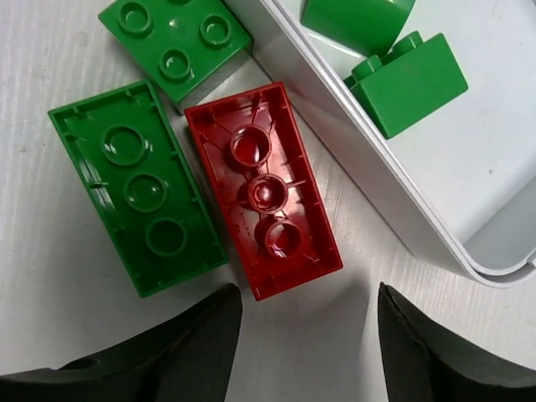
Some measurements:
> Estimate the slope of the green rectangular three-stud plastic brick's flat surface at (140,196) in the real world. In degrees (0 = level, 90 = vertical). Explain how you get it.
Normal (right, down, forward): x=0.10, y=0.01, z=-1.00
Up: x=0.09, y=0.05, z=-0.99
Result: 2 deg
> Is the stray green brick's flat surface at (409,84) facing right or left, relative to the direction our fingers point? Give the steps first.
Normal (right, down, forward): x=0.11, y=0.03, z=-0.99
Fingers: x=0.10, y=-0.69, z=0.71
Result: right
